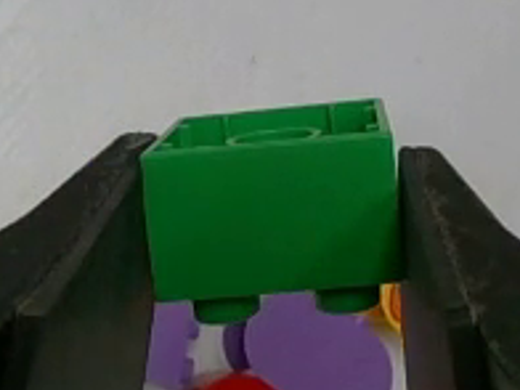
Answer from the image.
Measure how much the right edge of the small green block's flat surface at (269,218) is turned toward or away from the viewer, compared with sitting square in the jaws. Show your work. Normal (right, down, forward): x=-0.07, y=0.28, z=-0.96
Line between the fingertips: x=1.00, y=0.01, z=-0.06
Result: 0°.
